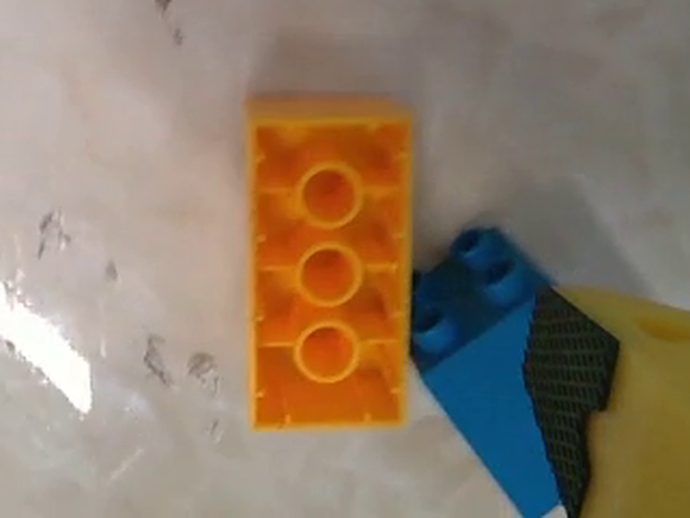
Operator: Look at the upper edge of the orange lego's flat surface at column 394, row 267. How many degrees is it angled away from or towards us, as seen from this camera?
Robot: Towards by 21 degrees
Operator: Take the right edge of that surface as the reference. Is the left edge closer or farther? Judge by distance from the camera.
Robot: Closer
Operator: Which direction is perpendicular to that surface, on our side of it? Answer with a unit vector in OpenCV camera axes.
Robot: x=0.14, y=0.34, z=-0.93
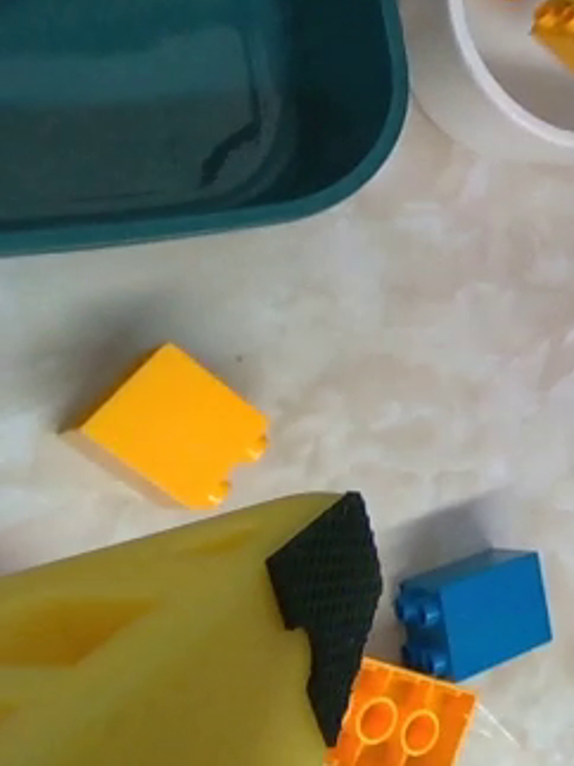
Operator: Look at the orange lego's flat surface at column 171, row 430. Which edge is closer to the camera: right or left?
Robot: Left
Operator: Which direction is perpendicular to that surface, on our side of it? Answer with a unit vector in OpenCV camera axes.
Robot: x=0.31, y=-0.06, z=-0.95
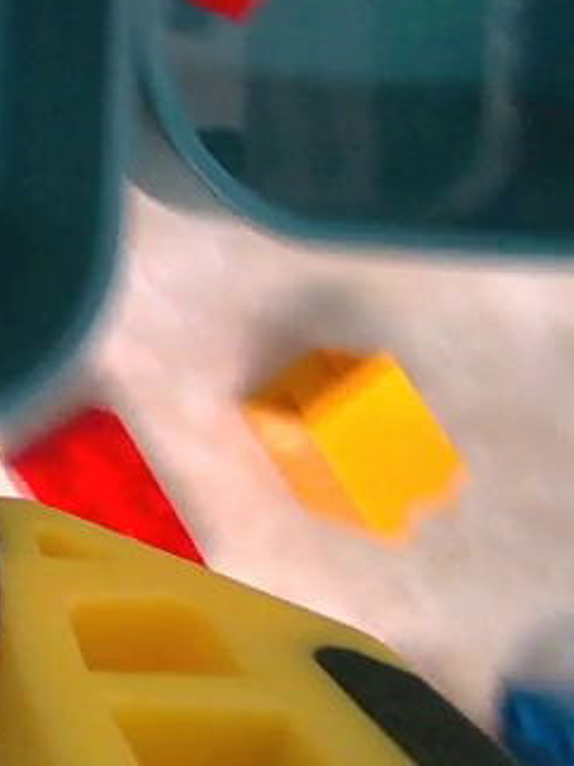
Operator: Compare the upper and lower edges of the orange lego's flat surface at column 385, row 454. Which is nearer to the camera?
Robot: Upper
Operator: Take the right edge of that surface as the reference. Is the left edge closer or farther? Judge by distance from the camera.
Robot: Closer
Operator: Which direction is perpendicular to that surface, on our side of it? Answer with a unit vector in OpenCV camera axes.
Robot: x=0.54, y=0.11, z=-0.84
